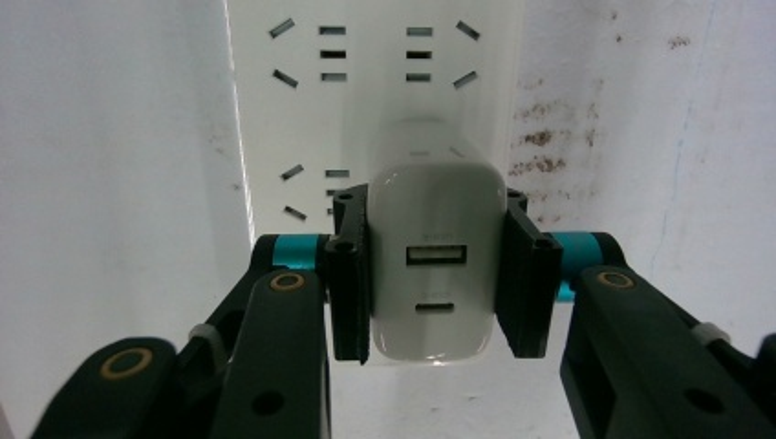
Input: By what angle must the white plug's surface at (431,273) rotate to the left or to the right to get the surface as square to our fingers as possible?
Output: Turn it to the left by 2 degrees.
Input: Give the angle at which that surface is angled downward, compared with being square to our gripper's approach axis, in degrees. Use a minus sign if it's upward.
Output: 0
